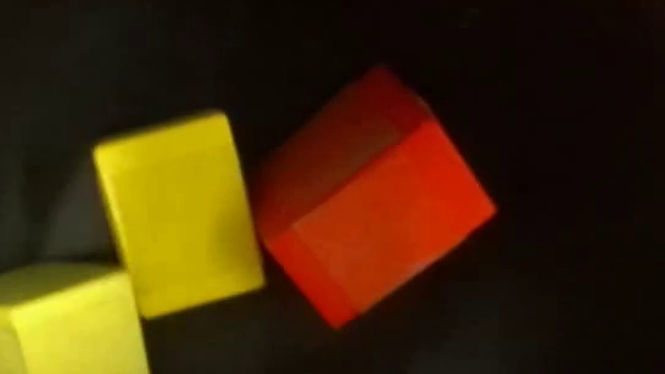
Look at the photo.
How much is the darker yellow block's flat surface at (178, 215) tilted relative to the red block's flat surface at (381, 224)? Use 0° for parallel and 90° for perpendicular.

7 deg

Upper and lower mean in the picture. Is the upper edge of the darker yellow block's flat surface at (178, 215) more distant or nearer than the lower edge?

nearer

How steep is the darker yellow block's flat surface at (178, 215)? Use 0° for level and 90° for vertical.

3 deg

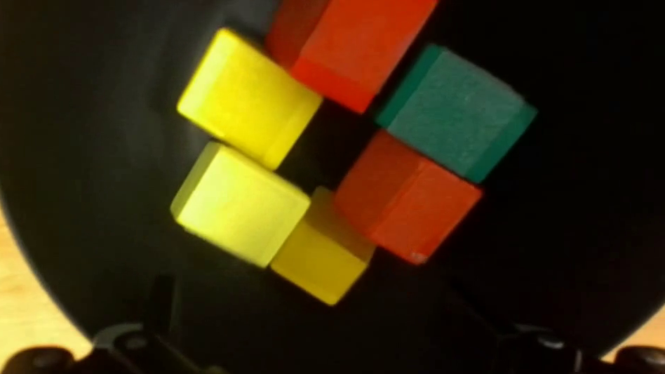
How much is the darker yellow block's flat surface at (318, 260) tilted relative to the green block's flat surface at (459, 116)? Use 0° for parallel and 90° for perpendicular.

5 deg

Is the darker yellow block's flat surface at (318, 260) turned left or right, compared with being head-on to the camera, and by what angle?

1 deg left

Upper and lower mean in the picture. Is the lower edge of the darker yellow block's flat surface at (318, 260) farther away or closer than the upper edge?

farther away

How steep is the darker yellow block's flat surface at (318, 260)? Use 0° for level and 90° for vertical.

6 deg

